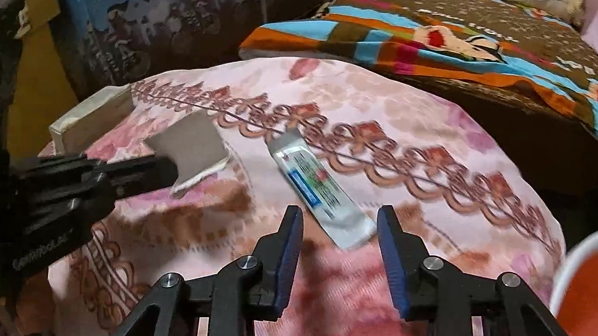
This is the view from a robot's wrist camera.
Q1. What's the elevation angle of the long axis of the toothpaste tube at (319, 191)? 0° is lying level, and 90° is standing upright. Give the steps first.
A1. Ends: upper (278, 135); lower (360, 245)
Axis, lower to upper (right, down, forward): x=-0.53, y=-0.73, z=0.43
Up: x=-0.12, y=-0.58, z=-0.80
Result: 8 deg

